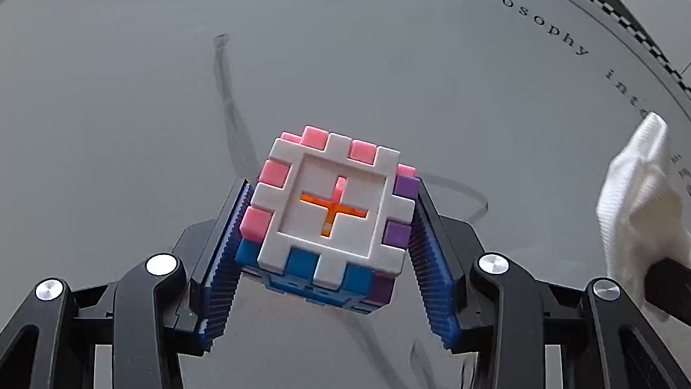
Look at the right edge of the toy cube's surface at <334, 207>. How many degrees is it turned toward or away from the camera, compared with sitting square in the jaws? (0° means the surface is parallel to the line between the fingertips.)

away by 2 degrees

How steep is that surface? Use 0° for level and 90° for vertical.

4 degrees

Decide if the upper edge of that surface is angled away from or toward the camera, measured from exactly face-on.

away

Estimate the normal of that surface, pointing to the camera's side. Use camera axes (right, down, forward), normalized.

(0.09, -0.42, -0.91)

